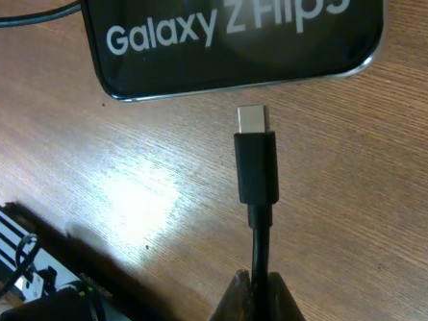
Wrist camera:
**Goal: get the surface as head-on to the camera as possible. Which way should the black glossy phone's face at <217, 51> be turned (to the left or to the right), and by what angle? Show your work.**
Normal (right, down, forward): x=-0.41, y=0.24, z=-0.88
Result: Turn it right by 24 degrees.

